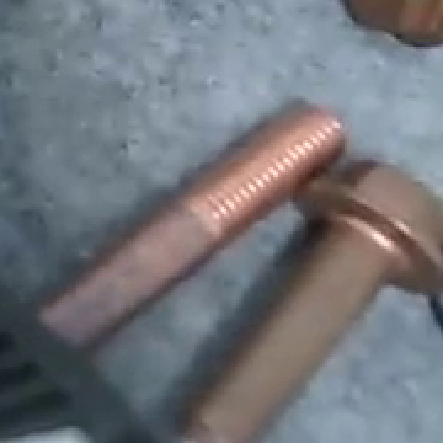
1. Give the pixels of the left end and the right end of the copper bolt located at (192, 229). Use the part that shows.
(55, 338) and (335, 116)
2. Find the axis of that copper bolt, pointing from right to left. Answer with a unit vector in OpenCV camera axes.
[-0.66, 0.56, -0.51]
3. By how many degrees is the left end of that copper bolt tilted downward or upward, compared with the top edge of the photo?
39° downward.
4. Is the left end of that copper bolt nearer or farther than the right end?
Nearer.
